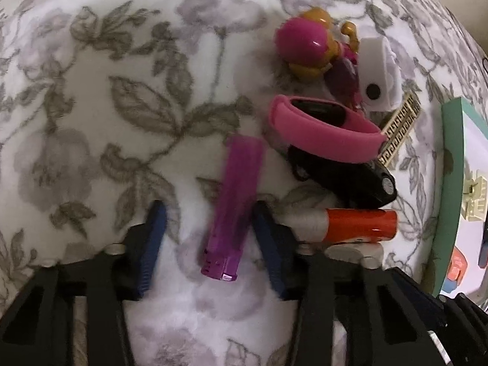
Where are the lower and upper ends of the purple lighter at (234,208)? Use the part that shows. (217,279) and (247,136)
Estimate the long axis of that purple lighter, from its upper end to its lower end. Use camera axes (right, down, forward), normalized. [-0.18, 0.97, -0.19]
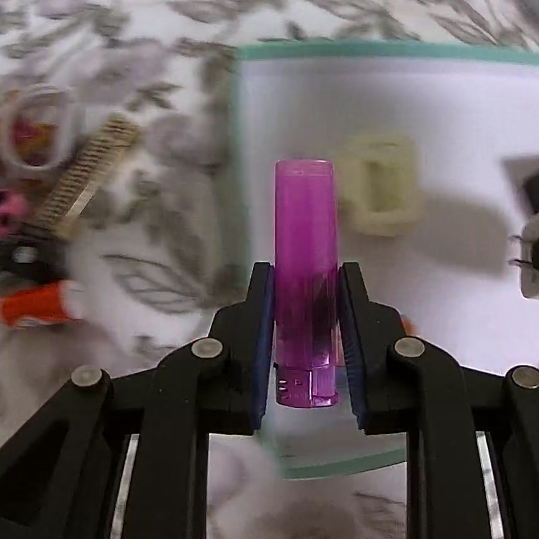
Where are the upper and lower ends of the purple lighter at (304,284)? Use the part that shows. (306,159) and (301,407)
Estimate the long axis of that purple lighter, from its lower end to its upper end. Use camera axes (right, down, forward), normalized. [0.03, -1.00, -0.04]
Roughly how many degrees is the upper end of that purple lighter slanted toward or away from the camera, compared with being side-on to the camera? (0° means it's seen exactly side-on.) 5° toward
